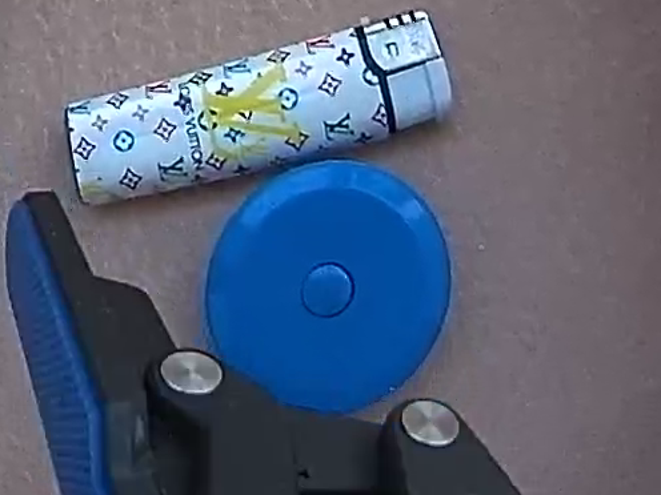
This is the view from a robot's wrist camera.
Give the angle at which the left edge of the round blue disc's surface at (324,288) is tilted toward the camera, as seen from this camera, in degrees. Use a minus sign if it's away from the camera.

-1

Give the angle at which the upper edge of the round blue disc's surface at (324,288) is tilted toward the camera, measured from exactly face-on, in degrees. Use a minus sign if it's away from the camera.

4

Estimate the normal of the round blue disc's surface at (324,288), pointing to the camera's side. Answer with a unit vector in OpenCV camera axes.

x=-0.01, y=0.03, z=-1.00

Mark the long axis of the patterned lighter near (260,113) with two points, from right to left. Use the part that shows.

(444,55) and (71,162)

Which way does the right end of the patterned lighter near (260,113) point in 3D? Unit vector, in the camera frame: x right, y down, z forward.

x=0.98, y=-0.22, z=-0.01

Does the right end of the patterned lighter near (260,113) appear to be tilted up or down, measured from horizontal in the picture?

up

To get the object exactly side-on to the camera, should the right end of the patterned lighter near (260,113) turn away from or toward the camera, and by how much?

turn it away from the camera by 4 degrees

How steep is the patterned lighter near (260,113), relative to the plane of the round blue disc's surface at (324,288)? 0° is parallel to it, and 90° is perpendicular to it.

0 degrees

